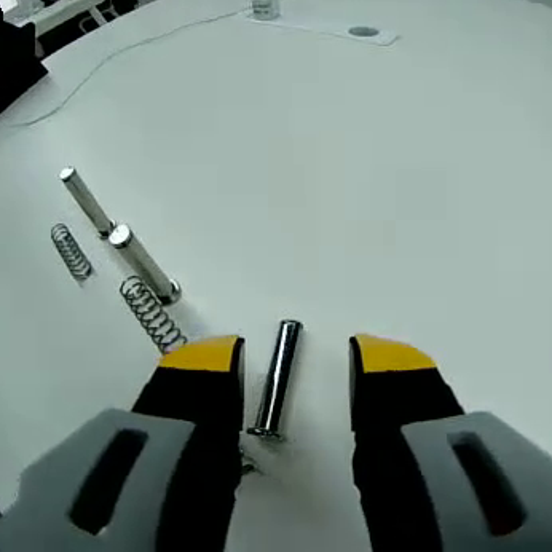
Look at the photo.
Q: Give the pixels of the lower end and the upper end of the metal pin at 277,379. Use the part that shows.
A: 263,438 and 291,320
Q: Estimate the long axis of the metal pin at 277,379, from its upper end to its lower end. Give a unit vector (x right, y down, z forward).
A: x=-0.23, y=0.83, z=-0.51
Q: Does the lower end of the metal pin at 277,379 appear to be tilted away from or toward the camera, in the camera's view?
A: Toward the camera
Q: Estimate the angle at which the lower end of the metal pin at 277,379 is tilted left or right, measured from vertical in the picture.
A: 13 deg left
